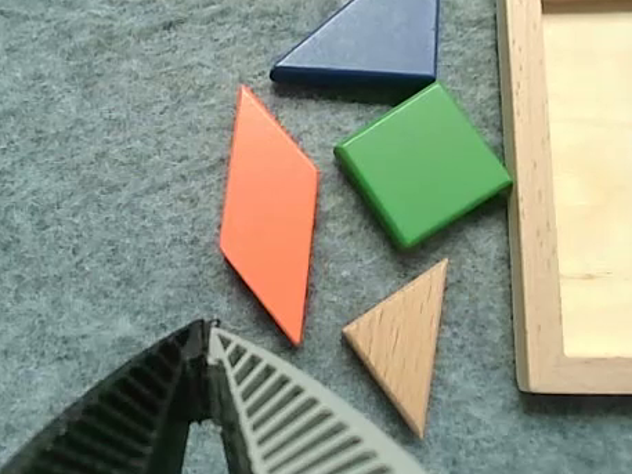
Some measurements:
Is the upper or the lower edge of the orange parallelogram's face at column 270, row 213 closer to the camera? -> the lower edge
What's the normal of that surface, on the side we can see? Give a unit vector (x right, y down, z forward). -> [0.03, -0.16, -0.99]
